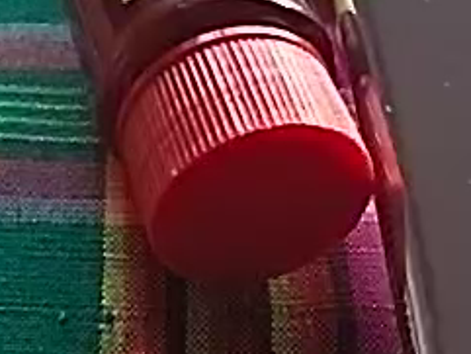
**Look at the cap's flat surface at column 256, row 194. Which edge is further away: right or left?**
right

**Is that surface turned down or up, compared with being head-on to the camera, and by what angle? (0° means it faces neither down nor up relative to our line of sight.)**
44 degrees down

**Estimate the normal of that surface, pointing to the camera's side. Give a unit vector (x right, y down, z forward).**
x=0.25, y=0.66, z=-0.71

